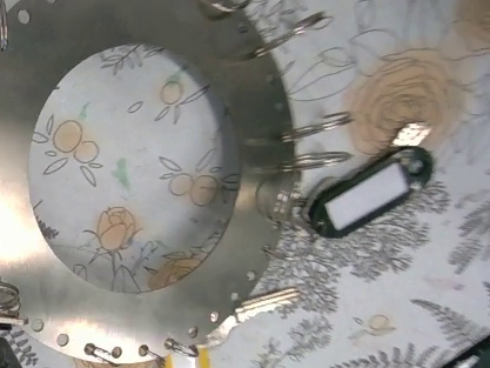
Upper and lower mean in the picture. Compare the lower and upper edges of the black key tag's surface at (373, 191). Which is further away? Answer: The lower edge
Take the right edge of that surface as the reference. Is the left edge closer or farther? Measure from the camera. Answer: Closer
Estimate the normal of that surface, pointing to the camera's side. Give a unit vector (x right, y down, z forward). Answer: x=0.37, y=0.11, z=-0.92
